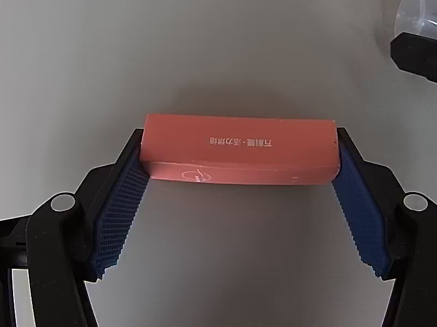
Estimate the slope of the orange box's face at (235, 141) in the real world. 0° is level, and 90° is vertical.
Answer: 7 degrees
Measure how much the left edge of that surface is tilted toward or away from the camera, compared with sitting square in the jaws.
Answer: 1 degree toward
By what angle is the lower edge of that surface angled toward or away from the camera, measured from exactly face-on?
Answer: 21 degrees toward
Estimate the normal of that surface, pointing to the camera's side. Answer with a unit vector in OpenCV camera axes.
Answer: x=-0.04, y=-0.29, z=-0.96
